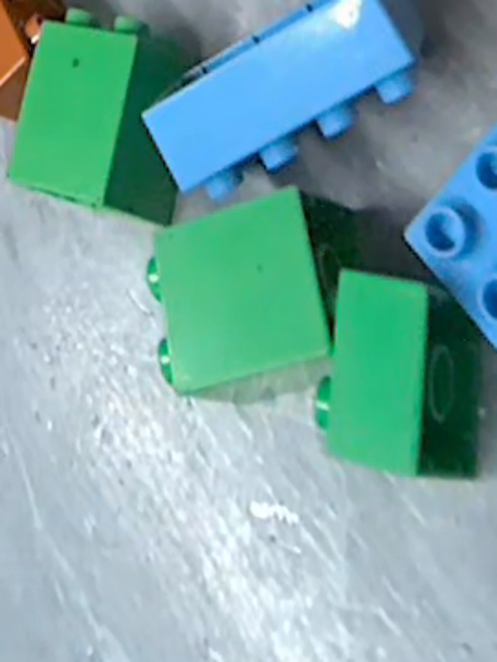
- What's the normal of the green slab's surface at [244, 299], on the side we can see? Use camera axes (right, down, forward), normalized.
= (-0.47, -0.08, -0.88)
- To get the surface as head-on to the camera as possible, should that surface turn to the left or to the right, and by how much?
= Turn it 28 deg right
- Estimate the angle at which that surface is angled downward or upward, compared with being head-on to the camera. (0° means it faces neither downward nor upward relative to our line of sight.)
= 6 deg up
